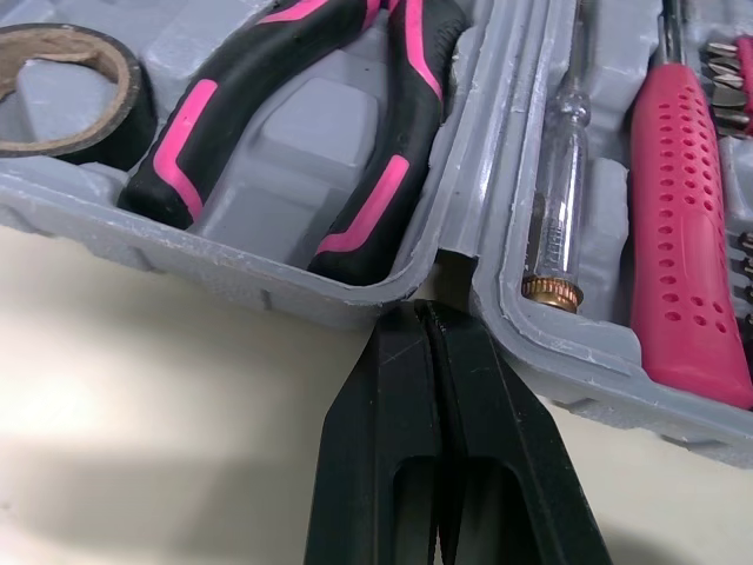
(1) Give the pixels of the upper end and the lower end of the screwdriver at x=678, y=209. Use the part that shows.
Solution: x=659, y=2 and x=694, y=404
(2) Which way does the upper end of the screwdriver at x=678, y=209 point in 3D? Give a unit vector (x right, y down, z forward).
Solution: [0.26, -0.83, 0.50]
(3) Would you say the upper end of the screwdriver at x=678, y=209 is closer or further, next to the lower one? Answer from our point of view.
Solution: further
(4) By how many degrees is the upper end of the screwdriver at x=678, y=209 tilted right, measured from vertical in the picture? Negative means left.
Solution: -5
